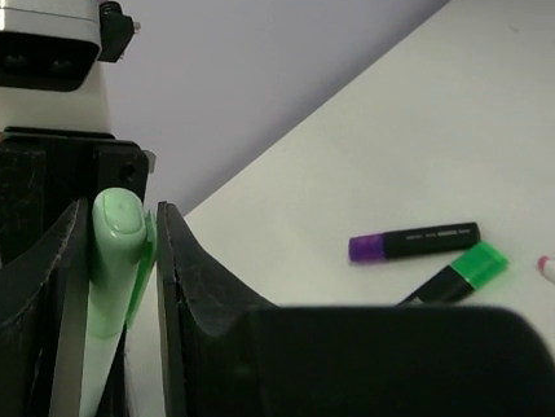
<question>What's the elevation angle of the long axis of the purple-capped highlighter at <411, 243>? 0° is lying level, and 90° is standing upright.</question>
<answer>3°</answer>
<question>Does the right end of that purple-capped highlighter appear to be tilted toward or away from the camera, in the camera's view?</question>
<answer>toward</answer>
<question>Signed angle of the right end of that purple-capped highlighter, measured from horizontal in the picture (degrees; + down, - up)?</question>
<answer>-7</answer>
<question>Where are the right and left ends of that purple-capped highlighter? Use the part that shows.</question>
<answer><480, 234> and <348, 251></answer>
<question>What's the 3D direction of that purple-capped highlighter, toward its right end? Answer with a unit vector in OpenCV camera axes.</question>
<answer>(0.87, -0.19, -0.45)</answer>
